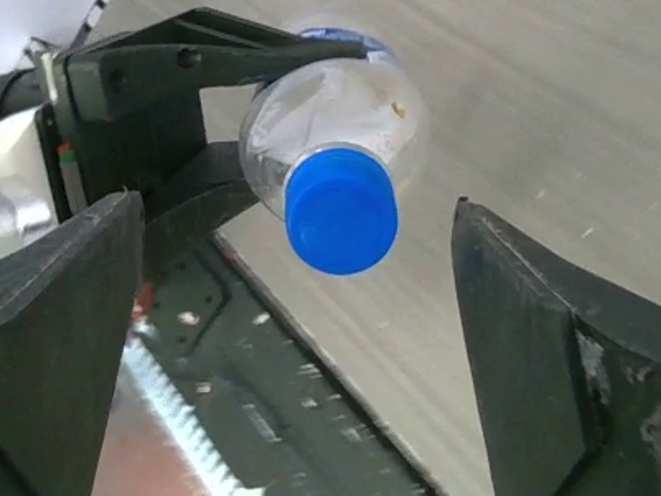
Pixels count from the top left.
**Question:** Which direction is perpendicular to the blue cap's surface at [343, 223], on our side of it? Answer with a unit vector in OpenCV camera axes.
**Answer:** (-0.10, 0.37, -0.92)

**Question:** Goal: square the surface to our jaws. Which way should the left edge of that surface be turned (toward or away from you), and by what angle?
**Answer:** turn it 8° toward me

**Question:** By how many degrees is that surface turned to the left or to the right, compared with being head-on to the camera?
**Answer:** 5° to the left

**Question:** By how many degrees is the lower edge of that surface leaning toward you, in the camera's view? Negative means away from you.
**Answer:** -20

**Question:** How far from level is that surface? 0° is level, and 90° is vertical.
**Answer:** 38°

